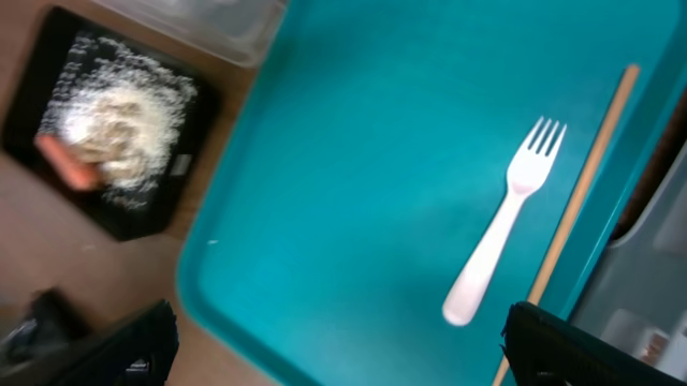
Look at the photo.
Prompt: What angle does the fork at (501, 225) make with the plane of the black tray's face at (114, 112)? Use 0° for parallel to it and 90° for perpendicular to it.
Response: 4 deg

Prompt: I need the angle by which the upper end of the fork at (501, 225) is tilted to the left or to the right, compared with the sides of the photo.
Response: right by 27 deg

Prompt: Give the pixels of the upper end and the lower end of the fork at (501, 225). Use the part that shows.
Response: (553, 120) and (451, 324)

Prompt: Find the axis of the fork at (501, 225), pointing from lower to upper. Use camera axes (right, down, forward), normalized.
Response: (0.42, -0.90, -0.07)

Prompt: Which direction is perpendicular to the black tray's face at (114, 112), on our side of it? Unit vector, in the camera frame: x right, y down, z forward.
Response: (-0.31, -0.14, -0.94)

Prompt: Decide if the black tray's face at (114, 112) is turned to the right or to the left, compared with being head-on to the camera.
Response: left

